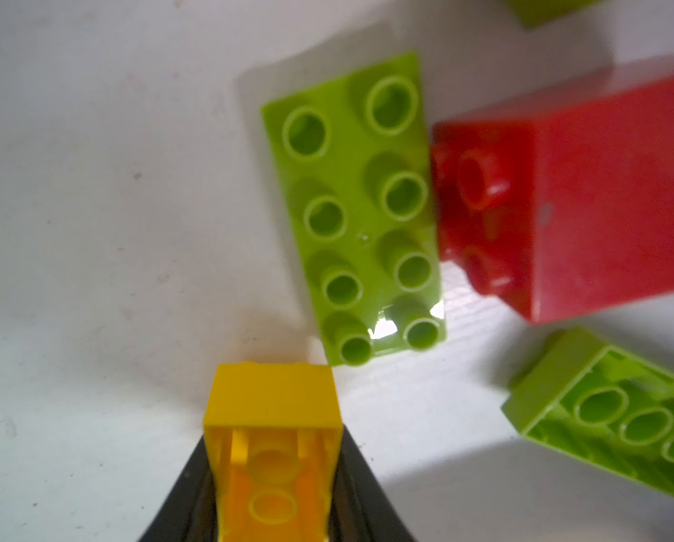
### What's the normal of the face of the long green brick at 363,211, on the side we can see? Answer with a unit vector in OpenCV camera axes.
(0.12, 0.41, -0.90)

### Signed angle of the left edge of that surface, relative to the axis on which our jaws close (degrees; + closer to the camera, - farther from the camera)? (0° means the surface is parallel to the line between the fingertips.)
-4

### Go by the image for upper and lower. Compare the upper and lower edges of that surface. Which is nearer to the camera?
Upper.

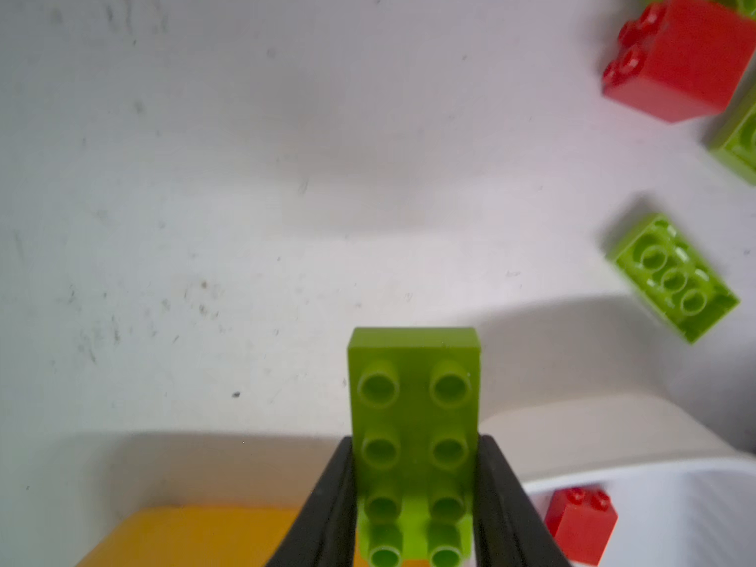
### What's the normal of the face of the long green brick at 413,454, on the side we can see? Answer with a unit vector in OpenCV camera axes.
(-0.12, 0.26, -0.96)

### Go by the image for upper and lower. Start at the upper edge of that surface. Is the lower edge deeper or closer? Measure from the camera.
Deeper.

